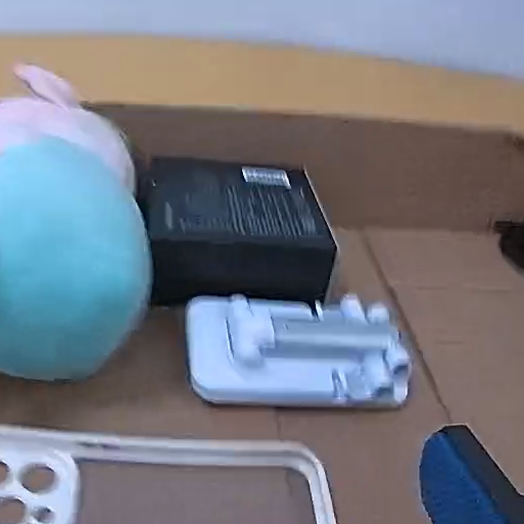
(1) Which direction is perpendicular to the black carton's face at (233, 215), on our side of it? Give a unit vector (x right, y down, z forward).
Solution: [0.16, -0.82, -0.54]
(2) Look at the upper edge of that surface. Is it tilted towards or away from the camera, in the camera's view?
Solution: away from the camera
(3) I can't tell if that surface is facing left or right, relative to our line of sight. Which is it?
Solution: right
